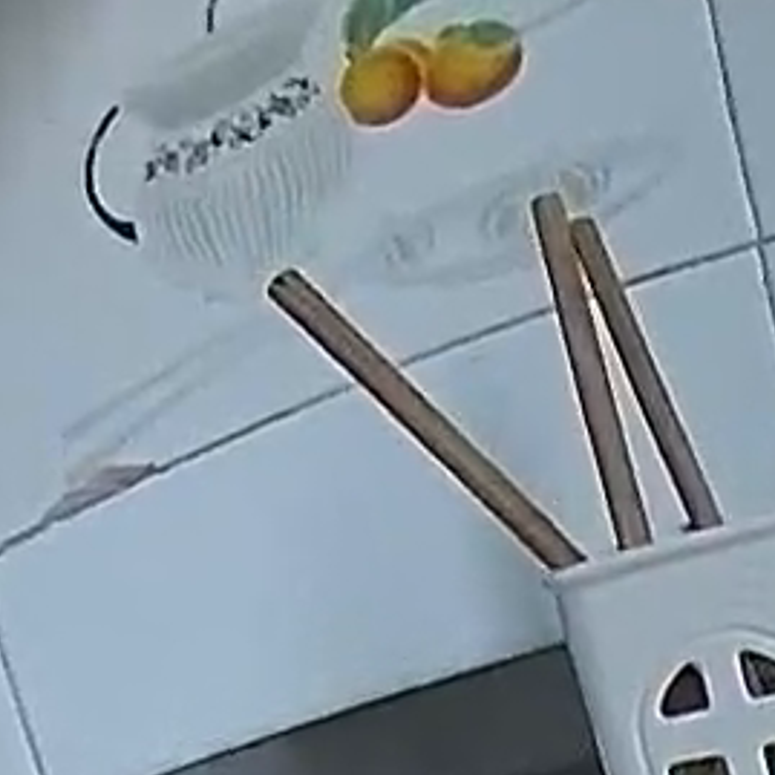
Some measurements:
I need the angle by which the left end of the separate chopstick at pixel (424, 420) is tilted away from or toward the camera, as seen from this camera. Toward by 2 degrees.
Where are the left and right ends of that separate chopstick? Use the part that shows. (274, 275) and (574, 569)
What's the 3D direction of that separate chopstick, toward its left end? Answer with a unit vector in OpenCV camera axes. x=-0.70, y=-0.71, z=-0.01
